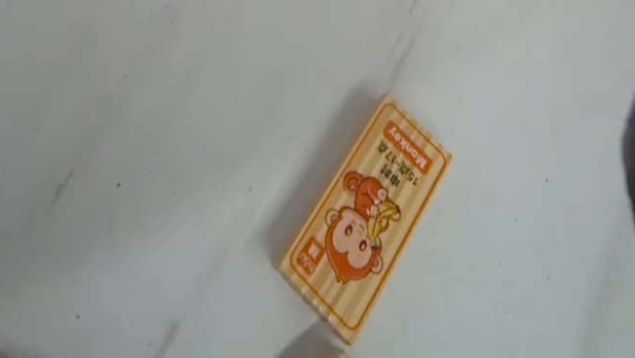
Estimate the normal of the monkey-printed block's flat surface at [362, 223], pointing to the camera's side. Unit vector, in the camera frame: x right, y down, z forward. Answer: (0.19, -0.07, -0.98)
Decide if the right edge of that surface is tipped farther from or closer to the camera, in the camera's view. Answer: farther
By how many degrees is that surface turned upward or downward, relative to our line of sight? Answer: up by 2 degrees
